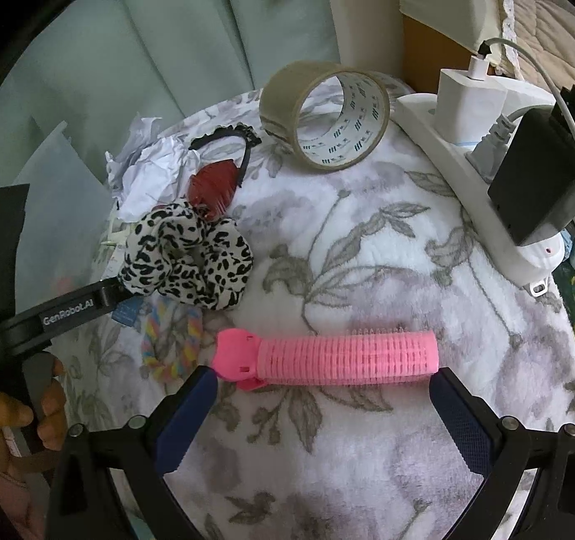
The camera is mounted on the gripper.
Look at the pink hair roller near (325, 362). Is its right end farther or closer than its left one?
Closer.
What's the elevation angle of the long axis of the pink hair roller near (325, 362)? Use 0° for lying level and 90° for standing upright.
1°.
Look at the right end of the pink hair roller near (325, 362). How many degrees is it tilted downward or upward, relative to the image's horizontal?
Up by 2°.
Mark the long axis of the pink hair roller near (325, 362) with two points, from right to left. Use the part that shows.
(438, 353) and (211, 360)
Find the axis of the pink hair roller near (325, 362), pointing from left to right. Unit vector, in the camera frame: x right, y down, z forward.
[0.96, -0.09, -0.28]
